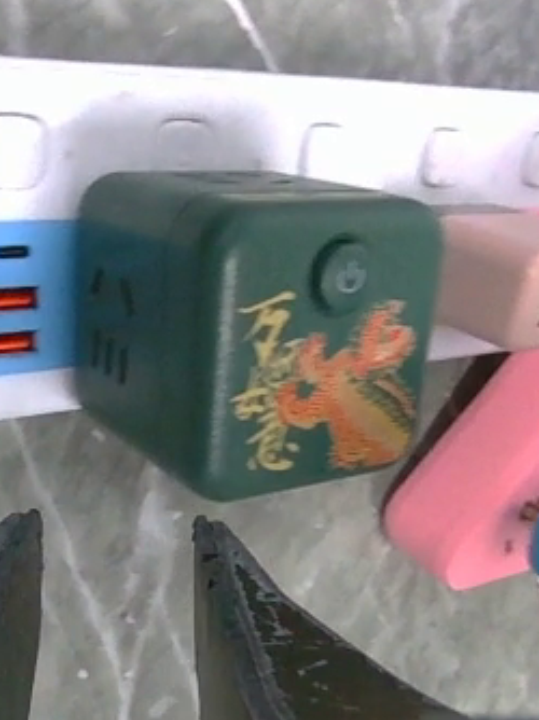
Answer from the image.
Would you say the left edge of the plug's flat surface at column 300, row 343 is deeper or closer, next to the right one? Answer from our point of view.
Closer
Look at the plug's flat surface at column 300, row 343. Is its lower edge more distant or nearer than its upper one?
More distant
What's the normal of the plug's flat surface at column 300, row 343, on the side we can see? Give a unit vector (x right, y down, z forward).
[0.59, 0.23, -0.77]
